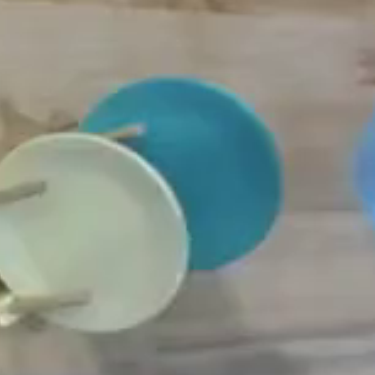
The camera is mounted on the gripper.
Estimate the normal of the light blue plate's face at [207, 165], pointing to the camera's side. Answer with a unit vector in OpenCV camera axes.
[-0.44, 0.33, -0.83]
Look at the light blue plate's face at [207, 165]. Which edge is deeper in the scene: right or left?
left
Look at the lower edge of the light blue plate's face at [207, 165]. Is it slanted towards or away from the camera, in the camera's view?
away
